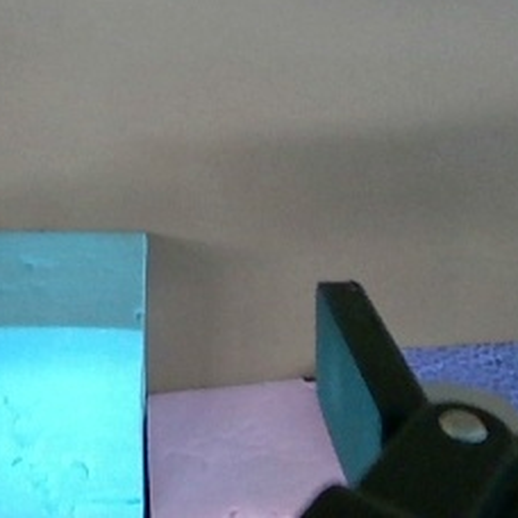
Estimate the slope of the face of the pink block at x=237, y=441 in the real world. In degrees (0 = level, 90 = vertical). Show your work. Normal (right, down, forward): x=-0.10, y=-0.89, z=-0.44
Up: x=0.11, y=0.46, z=-0.88
Result: 88°
